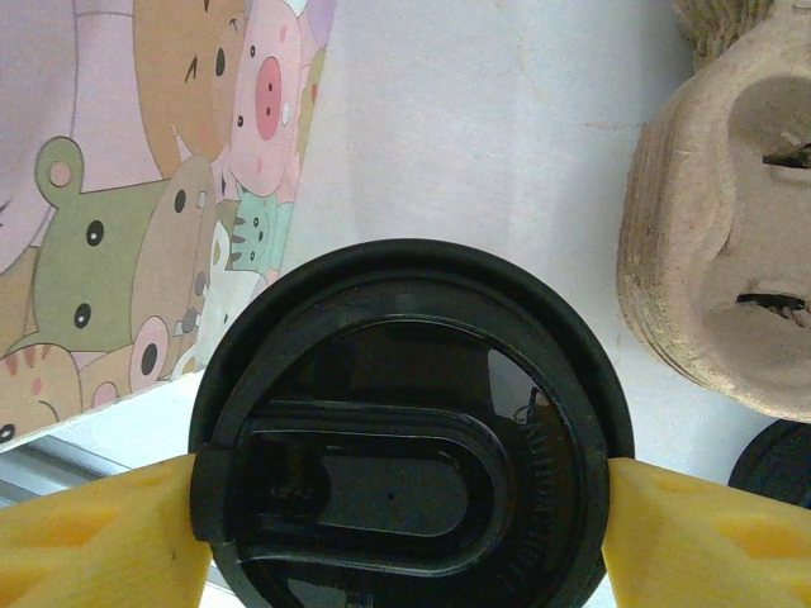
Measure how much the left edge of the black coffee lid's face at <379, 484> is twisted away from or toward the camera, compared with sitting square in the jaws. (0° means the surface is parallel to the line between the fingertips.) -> 0 degrees
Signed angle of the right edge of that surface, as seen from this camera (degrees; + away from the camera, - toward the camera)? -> -3
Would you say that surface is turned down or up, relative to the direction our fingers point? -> Up
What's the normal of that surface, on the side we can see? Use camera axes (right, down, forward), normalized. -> [0.00, -0.04, -1.00]
